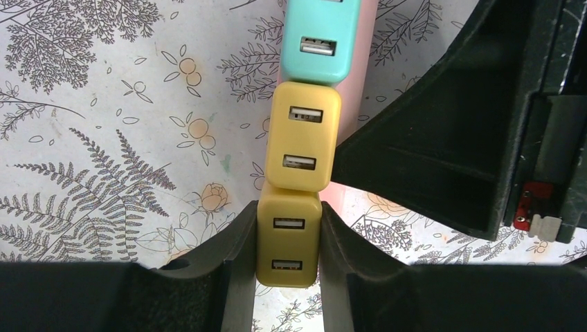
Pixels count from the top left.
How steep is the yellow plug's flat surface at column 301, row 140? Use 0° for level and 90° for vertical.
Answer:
0°.
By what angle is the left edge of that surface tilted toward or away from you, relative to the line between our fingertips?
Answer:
1° toward me.
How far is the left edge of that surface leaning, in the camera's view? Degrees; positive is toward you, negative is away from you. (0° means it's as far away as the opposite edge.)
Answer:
2
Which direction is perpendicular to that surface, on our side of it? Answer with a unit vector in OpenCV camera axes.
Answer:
x=0.01, y=0.18, z=-0.98
